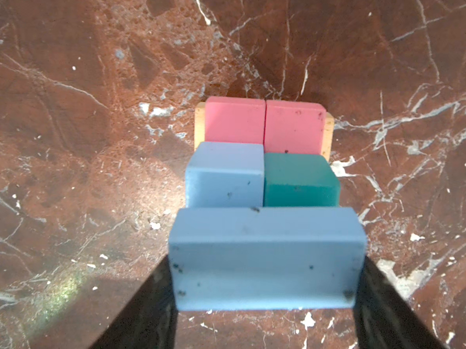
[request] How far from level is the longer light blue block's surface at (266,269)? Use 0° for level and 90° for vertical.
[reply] 2°
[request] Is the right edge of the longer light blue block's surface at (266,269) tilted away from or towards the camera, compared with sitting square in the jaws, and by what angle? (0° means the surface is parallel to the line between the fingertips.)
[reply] Away from the camera by 1°
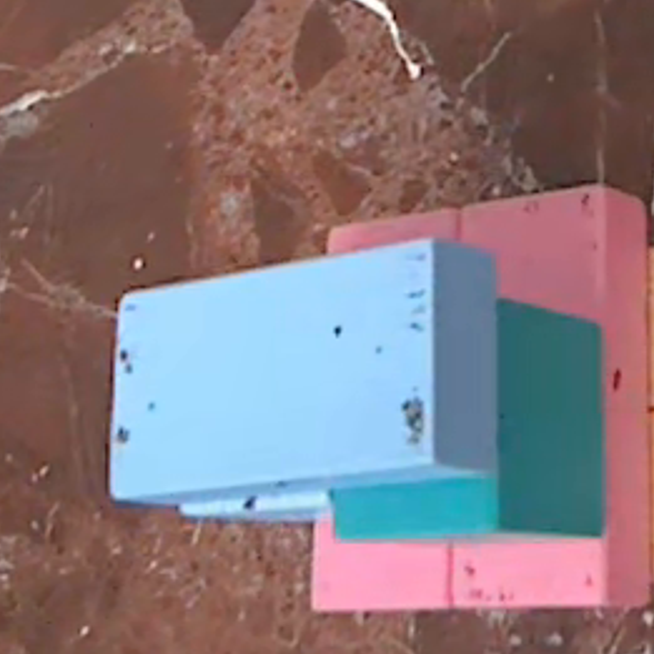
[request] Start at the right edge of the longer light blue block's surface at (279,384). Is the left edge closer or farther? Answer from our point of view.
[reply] Farther
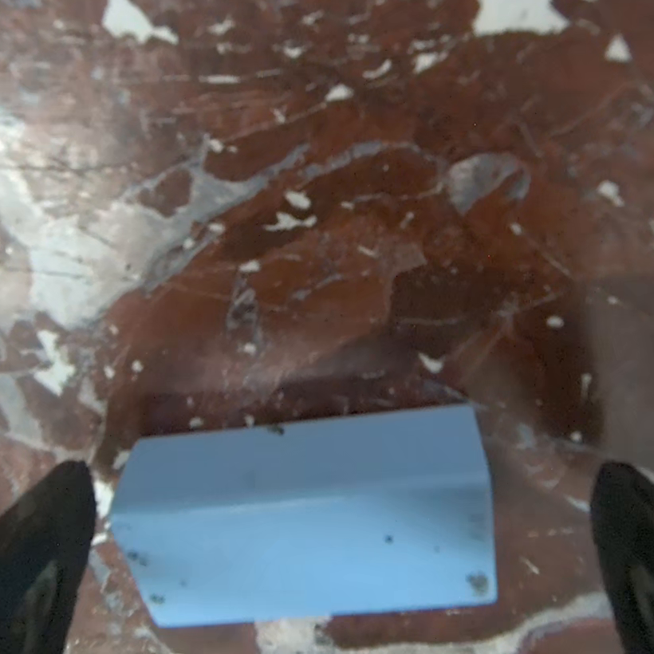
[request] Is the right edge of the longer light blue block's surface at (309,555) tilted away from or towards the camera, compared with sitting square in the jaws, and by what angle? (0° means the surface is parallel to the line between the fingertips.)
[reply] Towards the camera by 2°
